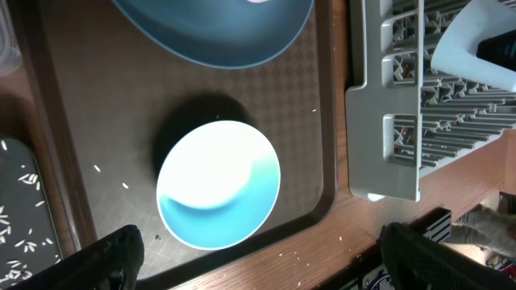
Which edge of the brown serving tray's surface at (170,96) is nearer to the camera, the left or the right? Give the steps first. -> Normal (right, down, forward): (0.51, 0.13, -0.85)
Result: Left
